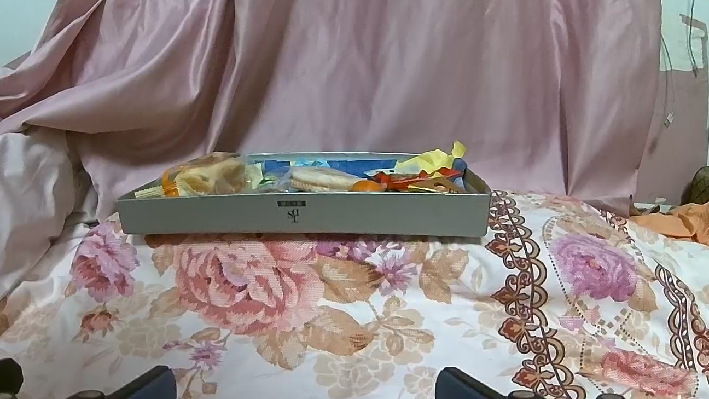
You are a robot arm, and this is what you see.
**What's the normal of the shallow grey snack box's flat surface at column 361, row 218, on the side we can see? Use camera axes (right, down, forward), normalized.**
(-0.06, 0.42, -0.91)

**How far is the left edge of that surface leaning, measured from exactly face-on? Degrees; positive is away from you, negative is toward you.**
3

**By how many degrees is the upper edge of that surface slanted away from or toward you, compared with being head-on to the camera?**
27° toward me

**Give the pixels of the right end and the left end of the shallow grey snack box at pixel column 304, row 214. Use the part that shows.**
column 490, row 218 and column 118, row 218

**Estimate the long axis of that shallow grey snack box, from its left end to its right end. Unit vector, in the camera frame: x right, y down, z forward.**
(1.00, 0.00, -0.07)

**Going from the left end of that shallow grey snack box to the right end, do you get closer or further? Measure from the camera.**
Closer

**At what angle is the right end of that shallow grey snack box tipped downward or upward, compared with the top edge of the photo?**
0°

